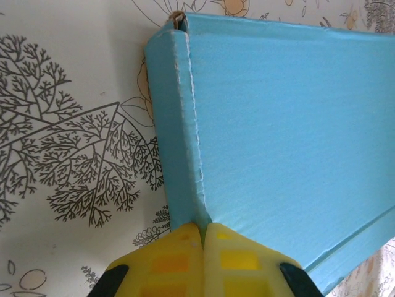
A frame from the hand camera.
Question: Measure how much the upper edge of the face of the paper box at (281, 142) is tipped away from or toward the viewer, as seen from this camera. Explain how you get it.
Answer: Normal (right, down, forward): (0.53, 0.08, -0.85)
Result: toward the viewer by 6°

